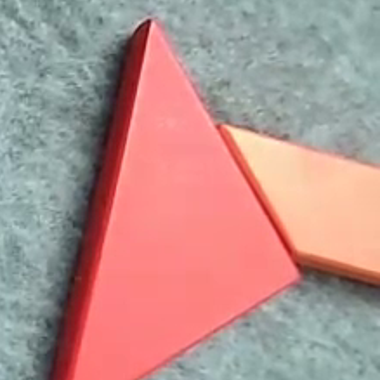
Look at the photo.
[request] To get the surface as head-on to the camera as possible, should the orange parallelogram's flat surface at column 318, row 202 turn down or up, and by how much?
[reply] turn it down by 14°
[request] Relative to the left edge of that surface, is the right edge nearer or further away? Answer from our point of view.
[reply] further away
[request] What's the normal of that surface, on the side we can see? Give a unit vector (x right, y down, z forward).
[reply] [0.53, -0.21, -0.82]
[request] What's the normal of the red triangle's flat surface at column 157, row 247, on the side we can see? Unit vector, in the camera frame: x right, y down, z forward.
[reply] [0.52, -0.20, -0.83]
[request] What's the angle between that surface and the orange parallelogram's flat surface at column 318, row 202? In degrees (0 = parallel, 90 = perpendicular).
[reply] 1°
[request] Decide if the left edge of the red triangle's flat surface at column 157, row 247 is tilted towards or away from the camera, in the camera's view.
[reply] towards
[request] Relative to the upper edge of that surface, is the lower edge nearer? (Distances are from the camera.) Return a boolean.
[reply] true
